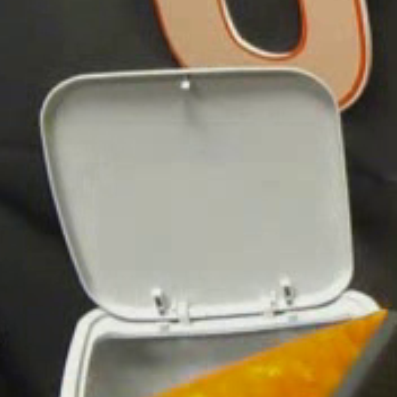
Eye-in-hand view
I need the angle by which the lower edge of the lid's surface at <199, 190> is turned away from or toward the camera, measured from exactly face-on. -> 23° away
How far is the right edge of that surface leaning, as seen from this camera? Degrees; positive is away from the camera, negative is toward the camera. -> 5
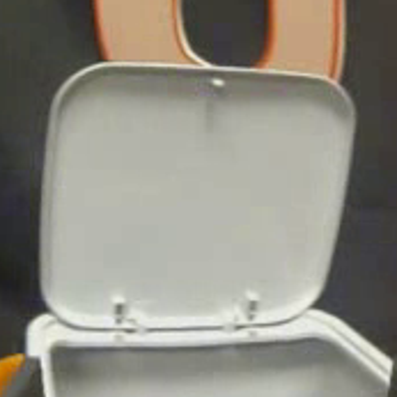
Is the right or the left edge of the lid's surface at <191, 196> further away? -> right
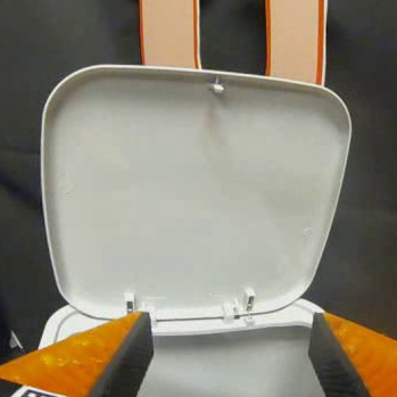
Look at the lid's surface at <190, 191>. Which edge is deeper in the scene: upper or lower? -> lower
